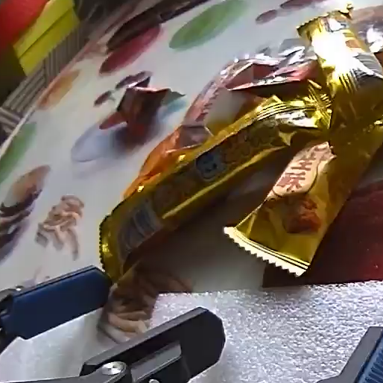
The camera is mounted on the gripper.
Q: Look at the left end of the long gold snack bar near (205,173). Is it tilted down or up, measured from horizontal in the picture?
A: Down.
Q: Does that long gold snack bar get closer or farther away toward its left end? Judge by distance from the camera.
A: Farther away.
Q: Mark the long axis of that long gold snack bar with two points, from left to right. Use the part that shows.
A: (99,260) and (321,96)
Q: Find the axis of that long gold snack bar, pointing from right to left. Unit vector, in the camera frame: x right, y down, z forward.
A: x=-0.79, y=0.53, z=0.31
